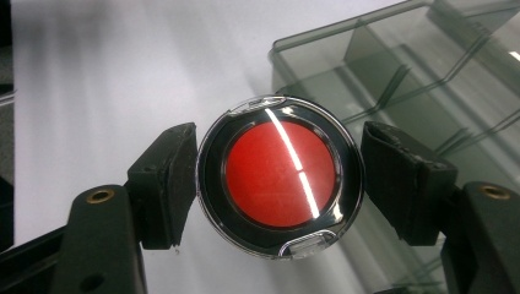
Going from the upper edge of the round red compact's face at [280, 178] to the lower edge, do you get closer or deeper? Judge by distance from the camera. Closer.
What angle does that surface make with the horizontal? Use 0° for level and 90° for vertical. 12 degrees.
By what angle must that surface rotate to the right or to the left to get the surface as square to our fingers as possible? Turn it 2 degrees right.
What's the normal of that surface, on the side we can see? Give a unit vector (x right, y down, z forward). x=-0.02, y=-0.28, z=-0.96
